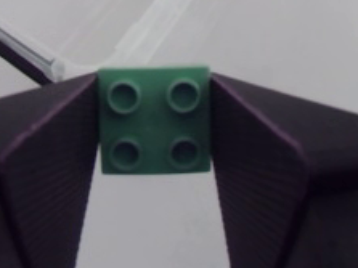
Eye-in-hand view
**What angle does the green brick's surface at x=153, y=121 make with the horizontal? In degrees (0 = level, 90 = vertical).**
33 degrees.

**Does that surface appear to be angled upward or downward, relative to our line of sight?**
Down.

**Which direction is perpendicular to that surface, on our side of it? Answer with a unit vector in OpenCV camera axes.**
[0.05, 0.25, -0.97]

